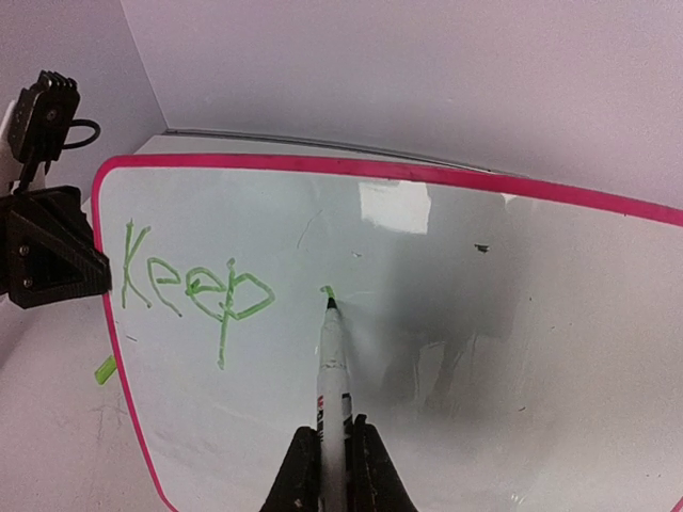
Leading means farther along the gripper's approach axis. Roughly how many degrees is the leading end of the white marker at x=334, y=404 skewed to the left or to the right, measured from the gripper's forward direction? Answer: to the left by 1 degree
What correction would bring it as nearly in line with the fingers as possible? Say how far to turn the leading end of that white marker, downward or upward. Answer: turn it upward by 4 degrees
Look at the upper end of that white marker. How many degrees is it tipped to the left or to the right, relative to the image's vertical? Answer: to the left by 1 degree
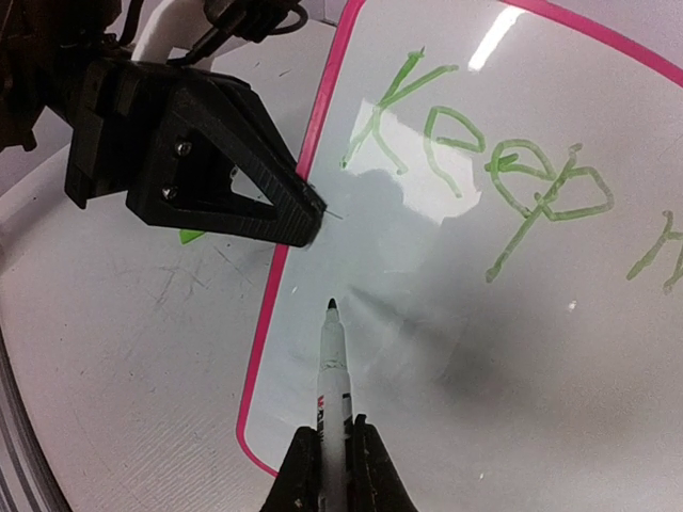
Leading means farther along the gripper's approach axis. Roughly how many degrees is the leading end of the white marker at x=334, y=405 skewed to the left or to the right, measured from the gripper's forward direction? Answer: to the left by 1 degree
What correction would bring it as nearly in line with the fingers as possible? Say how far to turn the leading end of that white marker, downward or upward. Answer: turn it downward by 4 degrees
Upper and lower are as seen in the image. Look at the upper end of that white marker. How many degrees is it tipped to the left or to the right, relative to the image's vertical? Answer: to the left by 1 degree
